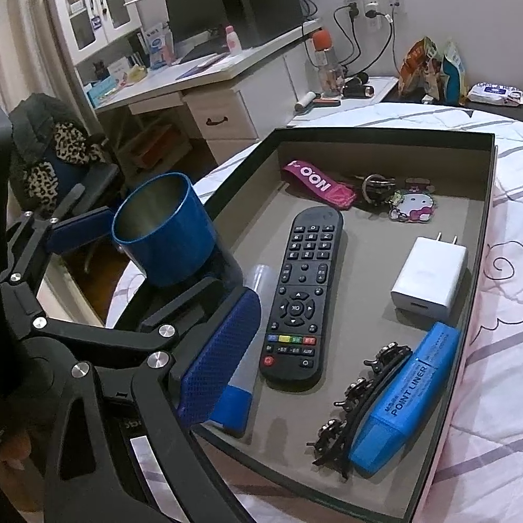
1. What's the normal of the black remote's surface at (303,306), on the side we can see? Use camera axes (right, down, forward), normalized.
[-0.40, -0.54, -0.74]
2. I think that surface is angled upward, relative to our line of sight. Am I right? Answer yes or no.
yes
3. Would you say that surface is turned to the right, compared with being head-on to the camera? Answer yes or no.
no
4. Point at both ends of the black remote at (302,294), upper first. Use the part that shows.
(320,204) and (288,384)
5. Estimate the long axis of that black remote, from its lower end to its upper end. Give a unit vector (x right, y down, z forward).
[0.26, -0.84, 0.48]
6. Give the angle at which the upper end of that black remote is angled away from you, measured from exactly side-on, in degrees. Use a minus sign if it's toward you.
27
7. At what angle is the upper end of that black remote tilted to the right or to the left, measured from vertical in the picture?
to the right by 10°
